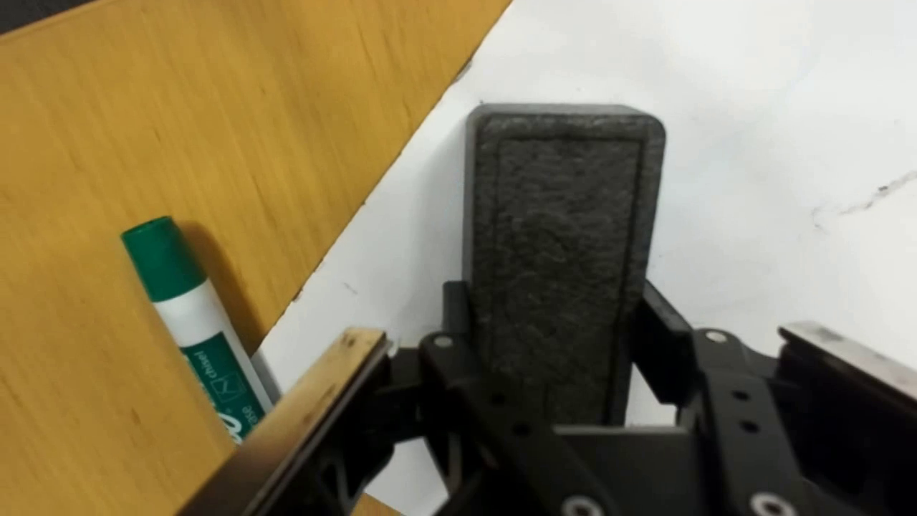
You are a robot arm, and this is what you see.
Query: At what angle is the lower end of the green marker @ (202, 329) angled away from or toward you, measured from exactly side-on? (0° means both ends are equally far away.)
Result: 16° away from me
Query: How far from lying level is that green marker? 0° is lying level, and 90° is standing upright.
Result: 1°
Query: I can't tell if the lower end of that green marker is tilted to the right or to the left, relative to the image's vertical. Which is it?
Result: to the right
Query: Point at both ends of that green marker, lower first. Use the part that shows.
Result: (255, 433) and (147, 222)
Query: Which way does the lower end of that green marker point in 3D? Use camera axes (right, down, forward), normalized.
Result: (0.28, 0.90, 0.32)
